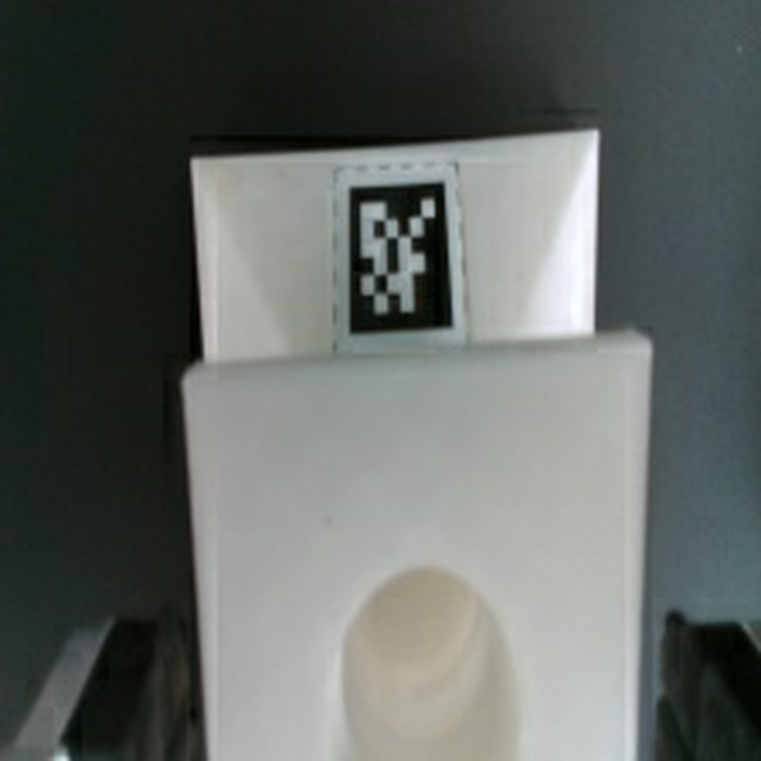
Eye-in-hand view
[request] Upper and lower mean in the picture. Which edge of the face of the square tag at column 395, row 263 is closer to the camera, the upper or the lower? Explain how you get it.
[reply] Normal (right, down, forward): x=-0.02, y=-0.16, z=-0.99
Result: lower
